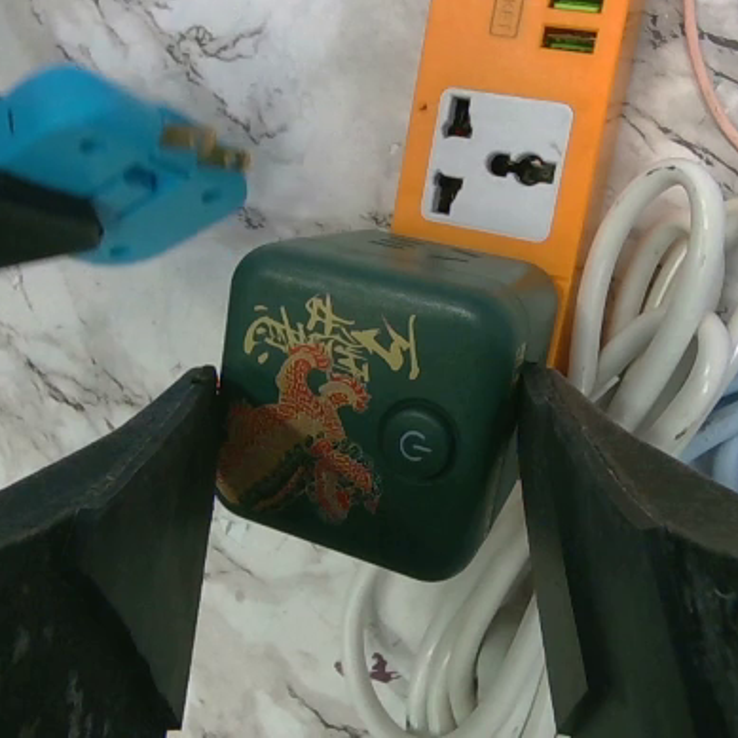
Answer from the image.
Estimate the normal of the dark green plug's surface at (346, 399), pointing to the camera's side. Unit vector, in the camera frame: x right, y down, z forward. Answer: [-0.36, 0.20, -0.91]
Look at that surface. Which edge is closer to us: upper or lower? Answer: upper
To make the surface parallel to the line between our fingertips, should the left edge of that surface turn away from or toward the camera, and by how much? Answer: turn it toward the camera by 17 degrees
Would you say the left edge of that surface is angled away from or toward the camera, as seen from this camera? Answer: away
